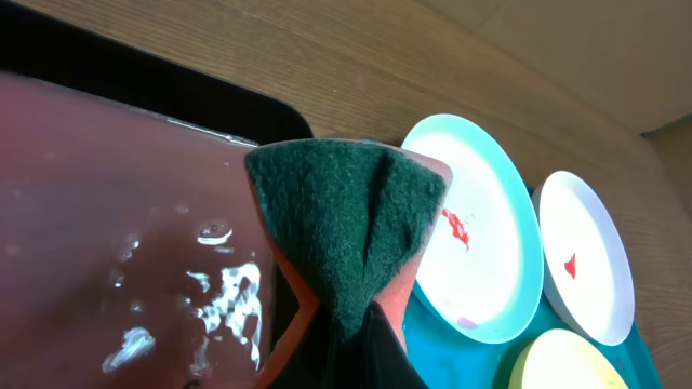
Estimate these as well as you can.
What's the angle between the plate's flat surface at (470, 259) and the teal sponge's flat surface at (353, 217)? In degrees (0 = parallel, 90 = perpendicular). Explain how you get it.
Normal (right, down, forward): (0.53, -0.28, -0.80)
Other normal: (0.17, -0.25, -0.95)
Result: 23 degrees.

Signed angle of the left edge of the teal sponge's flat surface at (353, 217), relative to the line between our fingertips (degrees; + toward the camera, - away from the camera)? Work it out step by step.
Normal (right, down, forward): (0.17, -0.25, -0.95)
Line between the fingertips: (1.00, 0.01, 0.00)
Result: 10

